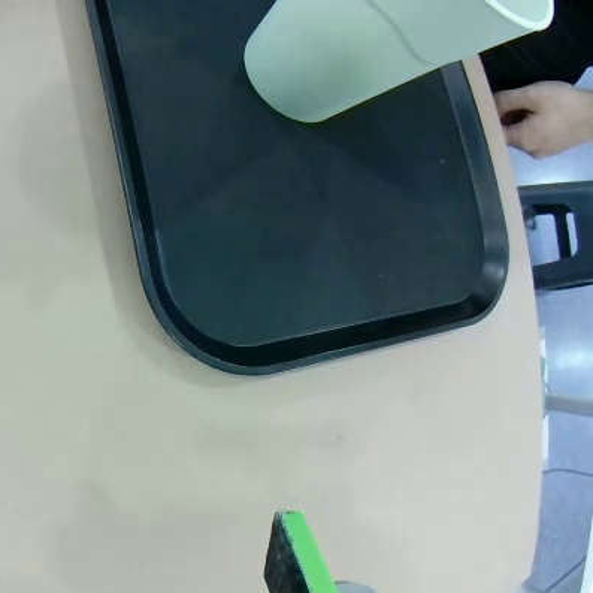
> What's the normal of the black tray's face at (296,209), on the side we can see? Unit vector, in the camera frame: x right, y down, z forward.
x=0.49, y=-0.07, z=-0.87
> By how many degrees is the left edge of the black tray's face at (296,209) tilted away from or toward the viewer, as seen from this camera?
30 deg toward
